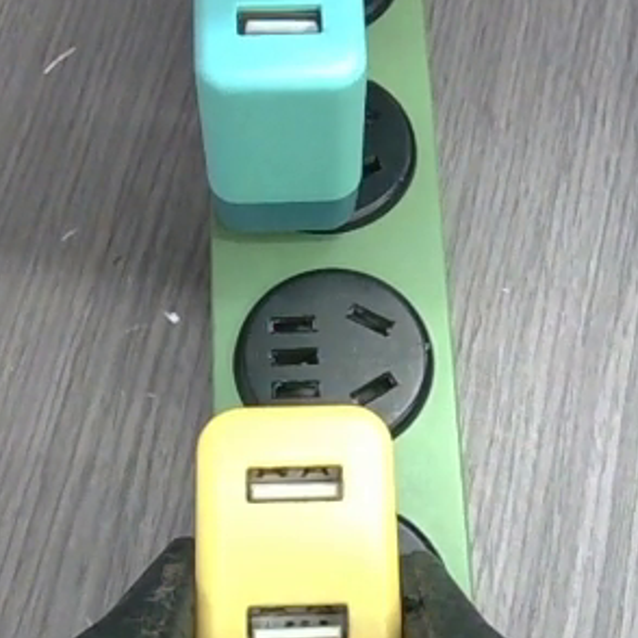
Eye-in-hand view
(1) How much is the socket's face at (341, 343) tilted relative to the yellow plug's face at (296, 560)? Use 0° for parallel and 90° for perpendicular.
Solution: 2 degrees
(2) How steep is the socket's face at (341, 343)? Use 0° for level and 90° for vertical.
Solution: 3 degrees
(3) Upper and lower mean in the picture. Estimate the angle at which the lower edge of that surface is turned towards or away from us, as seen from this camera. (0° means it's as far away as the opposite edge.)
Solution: 20 degrees towards us
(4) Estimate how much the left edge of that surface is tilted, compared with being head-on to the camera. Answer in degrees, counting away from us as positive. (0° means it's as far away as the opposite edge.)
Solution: 0
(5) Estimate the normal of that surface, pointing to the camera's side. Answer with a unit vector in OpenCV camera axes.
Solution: x=-0.02, y=-0.36, z=-0.93
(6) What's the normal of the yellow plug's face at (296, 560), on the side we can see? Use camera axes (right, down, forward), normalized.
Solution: x=0.00, y=-0.33, z=-0.94
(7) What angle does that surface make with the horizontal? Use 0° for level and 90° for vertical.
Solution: 5 degrees
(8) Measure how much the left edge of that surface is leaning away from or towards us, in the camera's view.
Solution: 1 degree away from us
